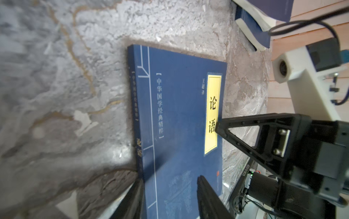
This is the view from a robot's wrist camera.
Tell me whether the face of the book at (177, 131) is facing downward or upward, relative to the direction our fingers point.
up
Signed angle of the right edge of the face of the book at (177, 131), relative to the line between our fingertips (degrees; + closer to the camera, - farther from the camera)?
-42
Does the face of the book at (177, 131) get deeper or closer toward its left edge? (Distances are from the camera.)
closer
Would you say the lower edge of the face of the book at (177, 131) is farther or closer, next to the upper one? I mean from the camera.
farther
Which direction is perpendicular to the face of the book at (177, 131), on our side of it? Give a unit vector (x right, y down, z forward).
[0.69, 0.09, -0.72]
